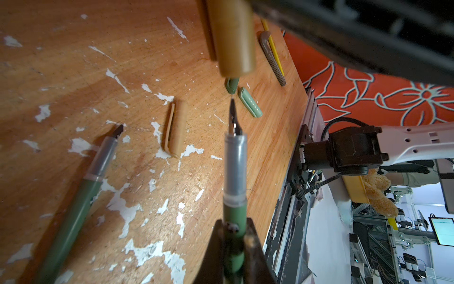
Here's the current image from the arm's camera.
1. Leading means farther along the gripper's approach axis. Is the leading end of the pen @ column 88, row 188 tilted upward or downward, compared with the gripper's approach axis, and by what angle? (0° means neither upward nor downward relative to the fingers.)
41 degrees upward.
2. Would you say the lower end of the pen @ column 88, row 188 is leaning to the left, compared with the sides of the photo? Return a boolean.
True
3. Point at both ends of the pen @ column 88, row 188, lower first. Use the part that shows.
column 43, row 283 and column 118, row 123
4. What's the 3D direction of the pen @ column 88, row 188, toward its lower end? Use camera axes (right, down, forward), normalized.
[-0.17, 0.92, -0.35]
